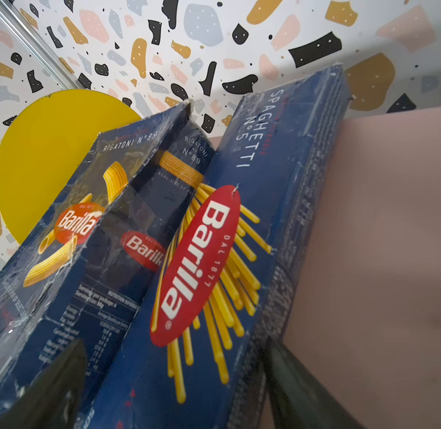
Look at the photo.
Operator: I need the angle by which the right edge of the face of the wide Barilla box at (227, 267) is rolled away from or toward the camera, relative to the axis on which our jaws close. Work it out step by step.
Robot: Normal (right, down, forward): x=-0.45, y=-0.58, z=-0.68
Line between the fingertips: x=0.98, y=0.00, z=0.20
Result: 35° toward
